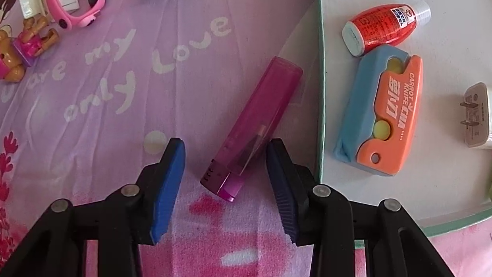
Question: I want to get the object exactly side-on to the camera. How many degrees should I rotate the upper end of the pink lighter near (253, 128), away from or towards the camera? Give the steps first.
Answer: Ends: upper (289, 61); lower (214, 193)
Axis, lower to upper (right, down, forward): (0.50, -0.86, 0.14)
Result: turn it towards the camera by 12 degrees

